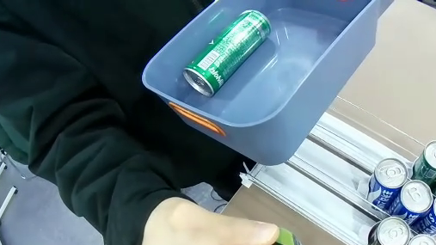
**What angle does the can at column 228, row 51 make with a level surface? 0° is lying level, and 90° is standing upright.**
3 degrees

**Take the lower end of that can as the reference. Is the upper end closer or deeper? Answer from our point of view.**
deeper

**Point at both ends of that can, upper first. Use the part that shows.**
column 264, row 16 and column 193, row 87

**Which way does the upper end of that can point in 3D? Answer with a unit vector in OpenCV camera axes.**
(0.61, -0.74, 0.29)

